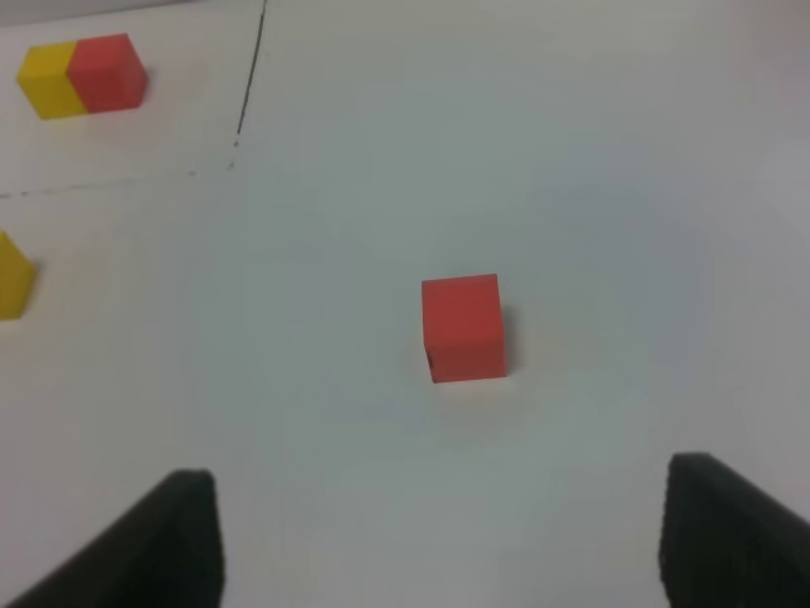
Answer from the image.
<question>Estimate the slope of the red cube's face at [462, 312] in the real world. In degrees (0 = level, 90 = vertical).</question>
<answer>6 degrees</answer>
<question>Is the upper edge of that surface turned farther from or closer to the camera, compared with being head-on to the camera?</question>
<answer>Farther</answer>
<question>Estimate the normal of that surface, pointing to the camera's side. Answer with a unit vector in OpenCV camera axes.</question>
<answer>(-0.12, -0.53, -0.84)</answer>
